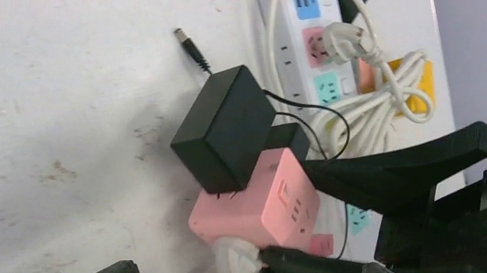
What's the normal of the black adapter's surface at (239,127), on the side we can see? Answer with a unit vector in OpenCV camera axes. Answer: x=0.75, y=-0.20, z=-0.63
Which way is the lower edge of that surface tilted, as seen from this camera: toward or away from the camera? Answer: toward
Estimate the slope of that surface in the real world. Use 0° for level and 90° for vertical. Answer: 10 deg
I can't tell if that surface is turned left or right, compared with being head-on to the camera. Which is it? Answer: right
